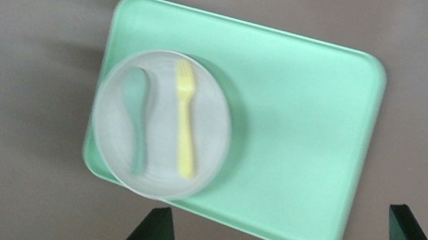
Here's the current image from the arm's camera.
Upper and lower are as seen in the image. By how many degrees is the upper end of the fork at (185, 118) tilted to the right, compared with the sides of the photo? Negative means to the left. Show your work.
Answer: Ends: upper (184, 59); lower (185, 179)
Result: -1
